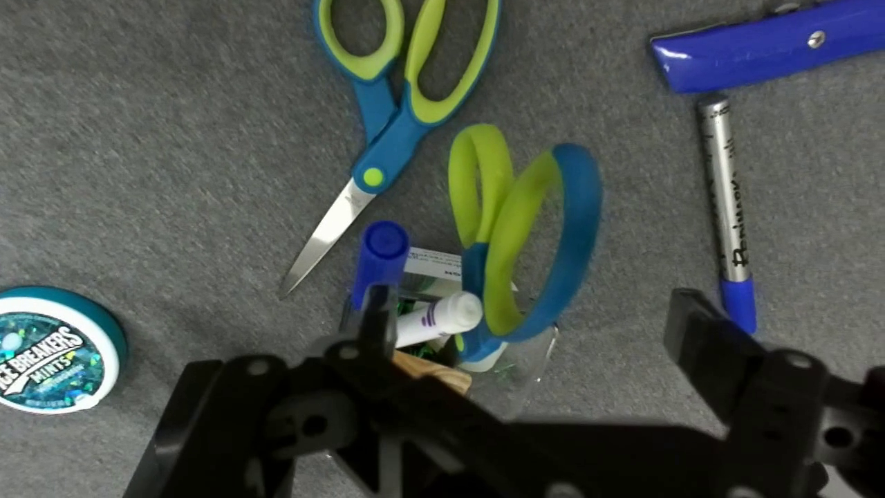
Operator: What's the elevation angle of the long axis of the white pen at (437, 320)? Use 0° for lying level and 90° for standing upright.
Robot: 36°
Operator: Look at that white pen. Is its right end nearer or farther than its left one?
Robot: Nearer
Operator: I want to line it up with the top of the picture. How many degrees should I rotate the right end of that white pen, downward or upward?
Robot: Turn it 20° down
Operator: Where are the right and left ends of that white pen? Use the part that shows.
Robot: (481, 304) and (392, 336)
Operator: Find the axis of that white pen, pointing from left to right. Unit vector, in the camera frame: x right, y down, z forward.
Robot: (0.60, -0.31, -0.74)
